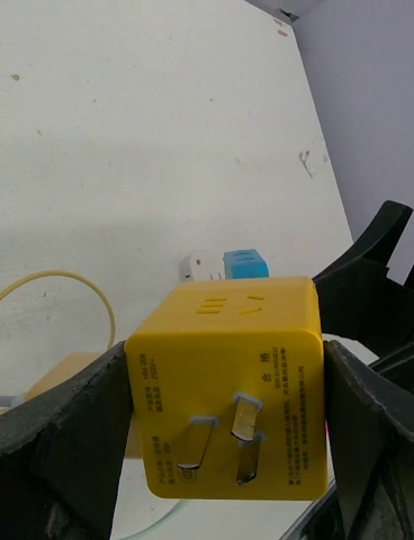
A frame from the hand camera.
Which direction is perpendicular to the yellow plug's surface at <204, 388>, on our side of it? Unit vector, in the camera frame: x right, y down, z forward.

[-0.20, 0.18, -0.96]

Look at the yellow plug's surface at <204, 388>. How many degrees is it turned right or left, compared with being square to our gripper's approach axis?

8° left.

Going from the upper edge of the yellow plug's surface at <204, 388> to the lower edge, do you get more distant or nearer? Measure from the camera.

More distant.

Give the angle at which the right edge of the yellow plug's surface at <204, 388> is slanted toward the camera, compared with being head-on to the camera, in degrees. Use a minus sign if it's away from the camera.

13

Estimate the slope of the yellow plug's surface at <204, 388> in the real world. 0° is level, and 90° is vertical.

61°.

